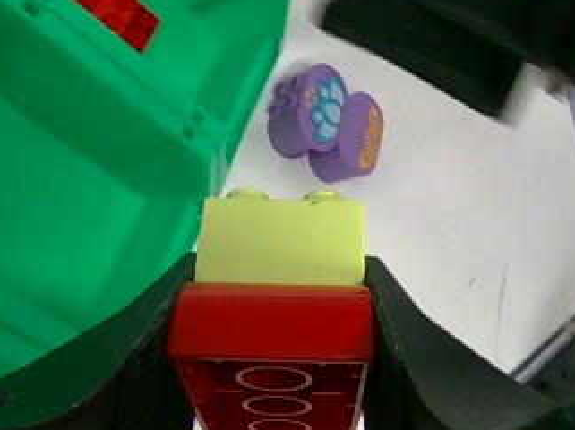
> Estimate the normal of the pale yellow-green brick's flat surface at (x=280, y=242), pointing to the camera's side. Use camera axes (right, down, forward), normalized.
(-0.02, -0.46, -0.89)
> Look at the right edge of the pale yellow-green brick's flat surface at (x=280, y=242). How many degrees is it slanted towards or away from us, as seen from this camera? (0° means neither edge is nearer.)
2 degrees towards us
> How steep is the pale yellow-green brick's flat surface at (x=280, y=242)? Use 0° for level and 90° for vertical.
45 degrees
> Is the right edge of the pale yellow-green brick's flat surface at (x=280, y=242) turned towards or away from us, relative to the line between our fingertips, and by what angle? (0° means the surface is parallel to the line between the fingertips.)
1 degree away from us
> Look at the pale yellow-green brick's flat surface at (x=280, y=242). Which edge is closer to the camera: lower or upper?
The lower edge
